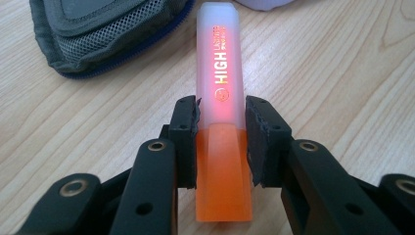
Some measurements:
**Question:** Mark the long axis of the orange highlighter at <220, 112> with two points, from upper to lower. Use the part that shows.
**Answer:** <214, 1> and <226, 221>

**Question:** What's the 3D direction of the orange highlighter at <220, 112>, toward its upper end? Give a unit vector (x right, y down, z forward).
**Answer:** [-0.03, -0.94, 0.33]

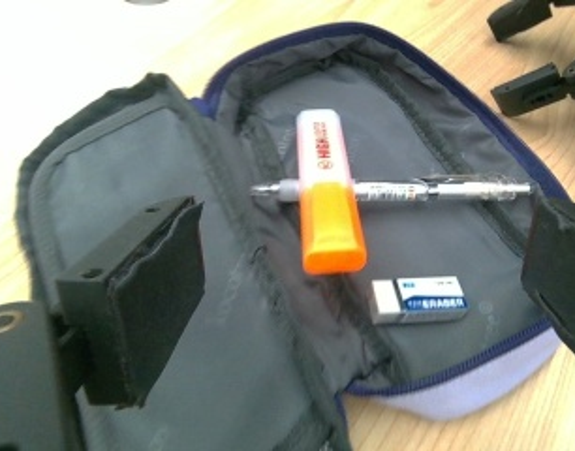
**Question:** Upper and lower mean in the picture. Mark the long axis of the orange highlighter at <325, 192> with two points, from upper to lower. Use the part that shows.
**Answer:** <314, 110> and <336, 273>

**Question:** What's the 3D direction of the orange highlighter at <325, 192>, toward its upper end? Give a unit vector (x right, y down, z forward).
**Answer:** [-0.01, -0.68, 0.74]

